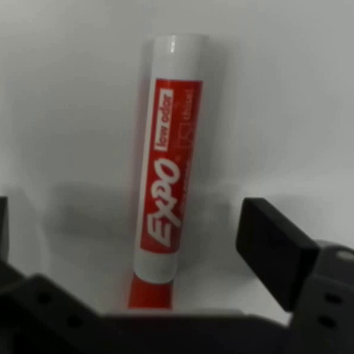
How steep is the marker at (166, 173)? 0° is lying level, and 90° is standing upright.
1 degree
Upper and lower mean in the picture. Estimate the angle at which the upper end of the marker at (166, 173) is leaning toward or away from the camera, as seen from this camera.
Toward the camera by 17 degrees
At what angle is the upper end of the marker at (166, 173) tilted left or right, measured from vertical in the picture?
Right by 7 degrees
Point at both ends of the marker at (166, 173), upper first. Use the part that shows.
(183, 33) and (149, 311)
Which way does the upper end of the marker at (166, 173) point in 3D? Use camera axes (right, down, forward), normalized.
[0.12, -0.95, -0.27]
